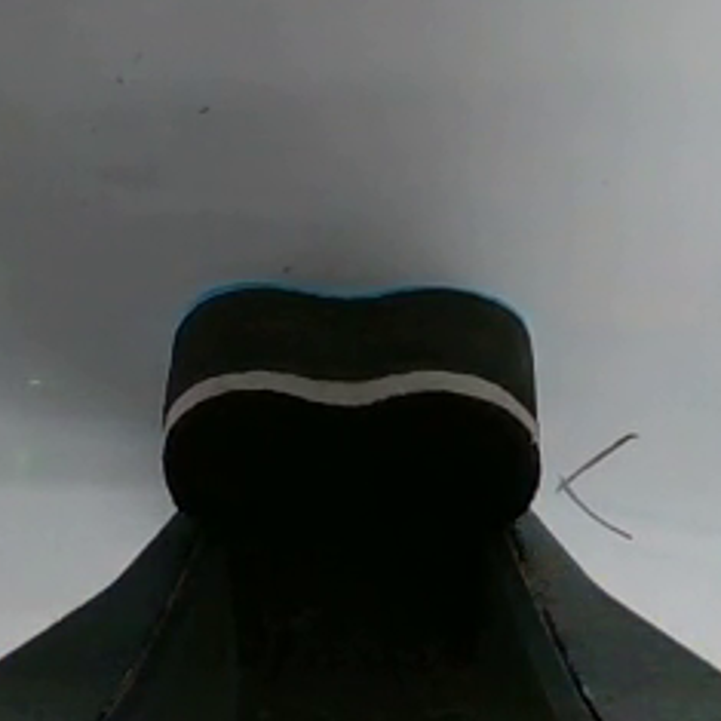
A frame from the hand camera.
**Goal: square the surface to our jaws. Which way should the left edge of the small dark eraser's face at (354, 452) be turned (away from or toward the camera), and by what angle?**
Turn it away from the camera by 6 degrees

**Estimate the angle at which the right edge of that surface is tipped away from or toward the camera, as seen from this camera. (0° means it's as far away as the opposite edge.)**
Away by 6 degrees

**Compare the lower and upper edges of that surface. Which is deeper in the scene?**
Lower

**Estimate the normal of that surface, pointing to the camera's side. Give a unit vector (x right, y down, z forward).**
[0.09, 0.48, -0.87]

